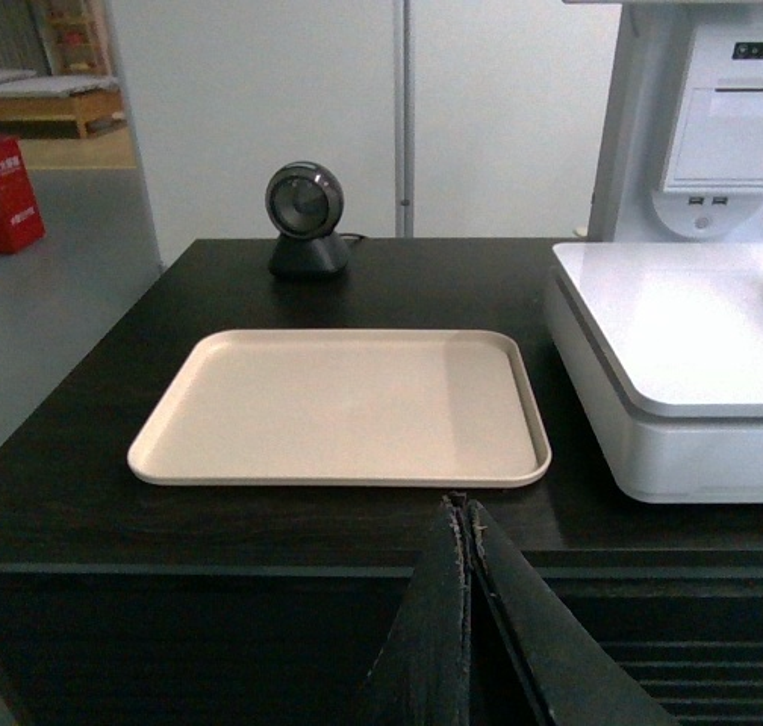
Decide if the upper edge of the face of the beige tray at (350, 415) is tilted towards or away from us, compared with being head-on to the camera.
Away.
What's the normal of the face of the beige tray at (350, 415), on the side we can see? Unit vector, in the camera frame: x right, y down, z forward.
[-0.04, -0.86, -0.51]
